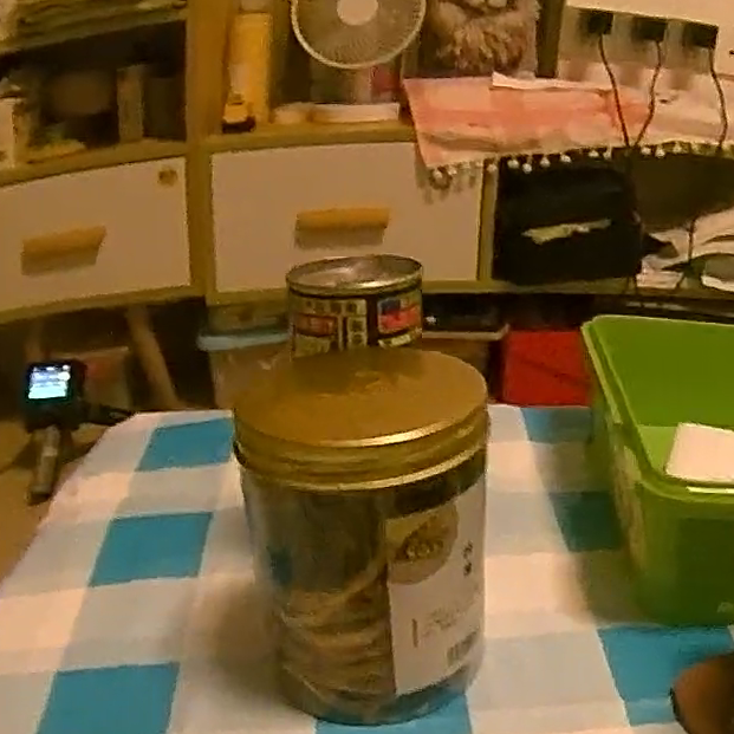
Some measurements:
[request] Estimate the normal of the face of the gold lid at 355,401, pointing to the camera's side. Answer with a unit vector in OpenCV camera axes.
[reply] (-0.05, -0.92, -0.38)
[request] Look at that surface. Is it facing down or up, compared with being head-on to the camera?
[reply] up
